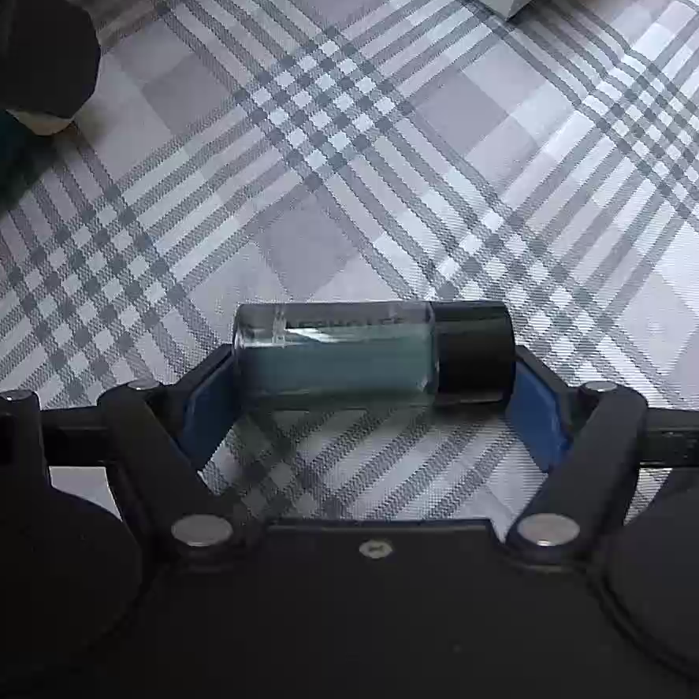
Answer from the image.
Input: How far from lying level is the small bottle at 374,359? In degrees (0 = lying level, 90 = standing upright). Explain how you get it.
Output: Ends: right 514,352; left 233,360
Axis, left to right (right, down, forward): x=1.00, y=-0.02, z=-0.01
Up: x=0.03, y=-0.20, z=-0.98
Result: 3°.
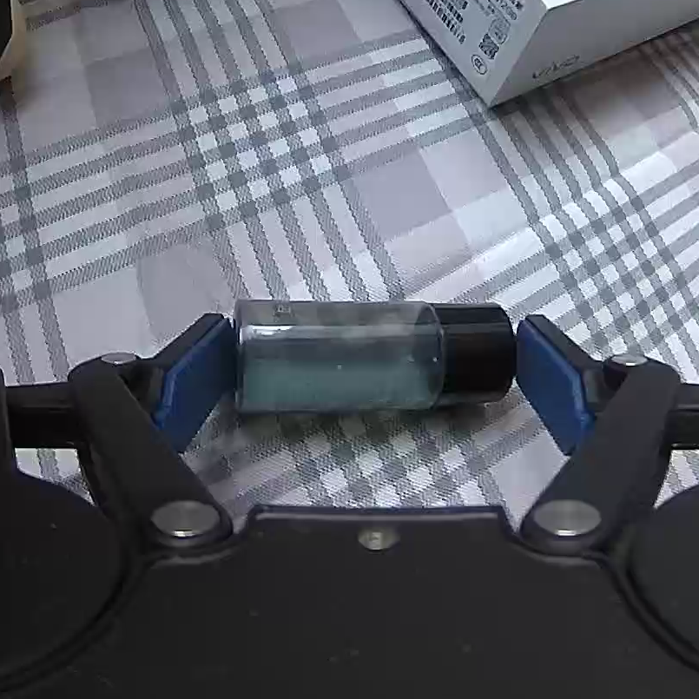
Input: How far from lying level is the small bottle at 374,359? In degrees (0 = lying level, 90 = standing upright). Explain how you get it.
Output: Ends: left 233,354; right 515,357
Axis, right to left (right, down, forward): x=-0.98, y=-0.02, z=-0.18
Up: x=0.17, y=-0.25, z=-0.95
Result: 0°.
